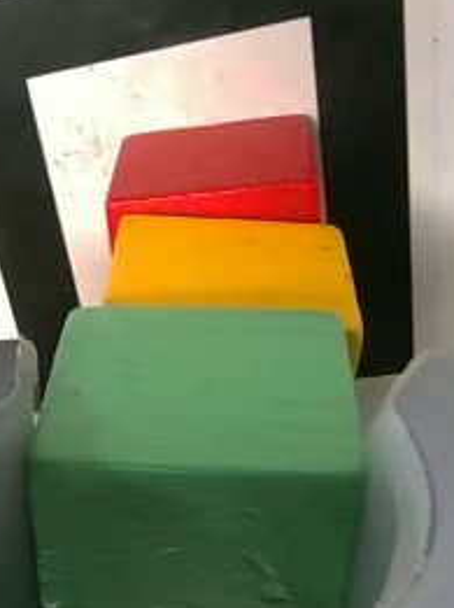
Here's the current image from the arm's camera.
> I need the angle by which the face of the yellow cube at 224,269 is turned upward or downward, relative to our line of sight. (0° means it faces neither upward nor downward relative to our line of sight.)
Up by 59°
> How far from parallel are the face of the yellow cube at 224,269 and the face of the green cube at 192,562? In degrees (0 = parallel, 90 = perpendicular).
77°
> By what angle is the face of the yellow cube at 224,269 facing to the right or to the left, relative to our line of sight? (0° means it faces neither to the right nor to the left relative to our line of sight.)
Right by 3°
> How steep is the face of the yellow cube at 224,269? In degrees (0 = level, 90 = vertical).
84°
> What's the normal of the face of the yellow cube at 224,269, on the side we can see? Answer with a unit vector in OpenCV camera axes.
[0.03, -0.84, -0.54]
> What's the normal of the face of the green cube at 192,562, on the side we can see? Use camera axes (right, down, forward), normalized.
[-0.02, 0.34, -0.94]
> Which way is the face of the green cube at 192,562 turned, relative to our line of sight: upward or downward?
Down
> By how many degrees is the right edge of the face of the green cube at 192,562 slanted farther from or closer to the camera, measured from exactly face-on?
Closer by 5°
